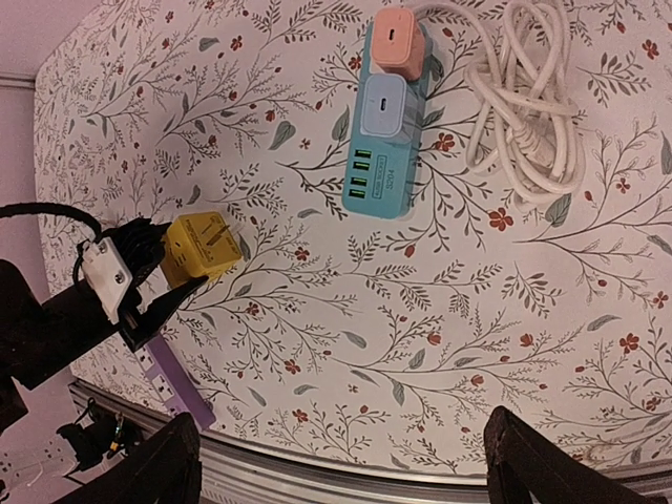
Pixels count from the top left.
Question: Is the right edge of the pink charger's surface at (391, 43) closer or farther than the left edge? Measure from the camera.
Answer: Closer

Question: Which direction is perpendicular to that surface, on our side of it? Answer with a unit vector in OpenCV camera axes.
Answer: (-0.39, 0.15, -0.91)

